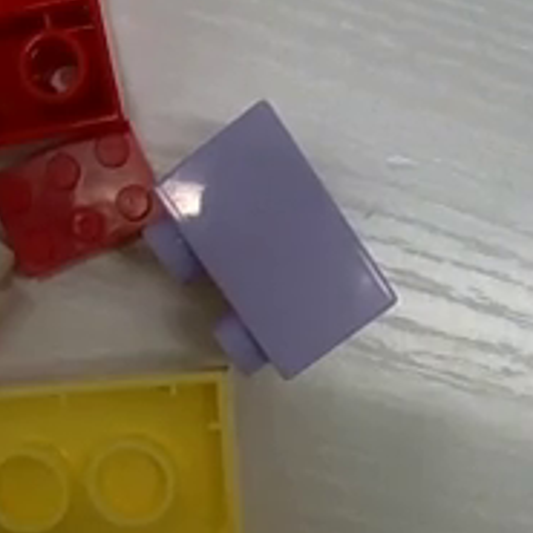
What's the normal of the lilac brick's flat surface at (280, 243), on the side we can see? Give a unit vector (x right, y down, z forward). (0.03, 0.01, -1.00)
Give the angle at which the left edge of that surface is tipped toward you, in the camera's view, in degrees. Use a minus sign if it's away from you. 2
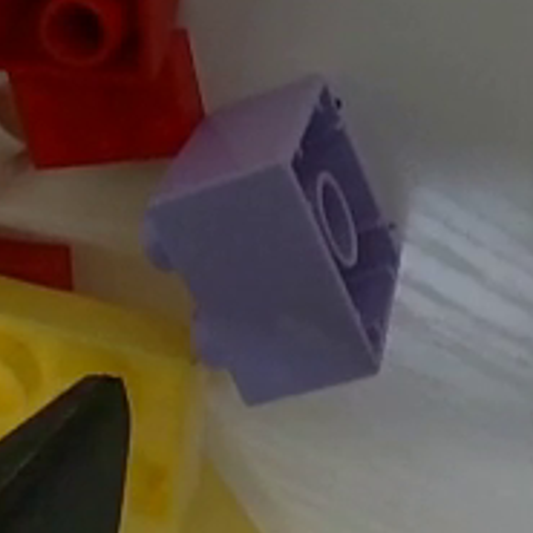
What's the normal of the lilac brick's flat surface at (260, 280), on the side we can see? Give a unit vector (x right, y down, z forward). (-0.16, 0.48, -0.86)
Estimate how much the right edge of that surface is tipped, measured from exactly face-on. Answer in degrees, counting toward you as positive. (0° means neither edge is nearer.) 11
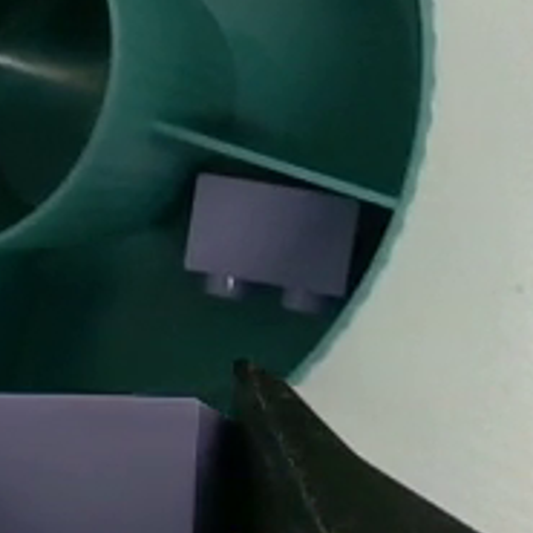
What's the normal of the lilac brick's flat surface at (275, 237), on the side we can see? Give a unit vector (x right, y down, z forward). (-0.24, 0.06, -0.97)
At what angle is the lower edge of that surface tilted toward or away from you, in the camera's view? 2 deg away from me
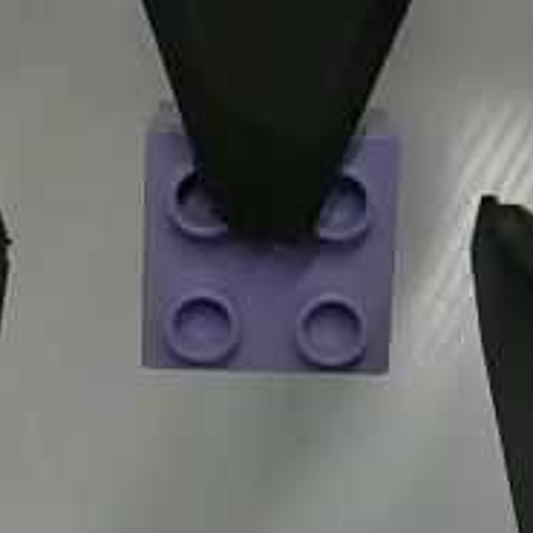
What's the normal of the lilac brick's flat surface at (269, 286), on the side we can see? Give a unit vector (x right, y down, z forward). (0.02, 0.34, -0.94)
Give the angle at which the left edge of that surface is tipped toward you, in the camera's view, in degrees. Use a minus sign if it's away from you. 1
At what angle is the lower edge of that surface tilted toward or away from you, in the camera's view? 21 deg away from me
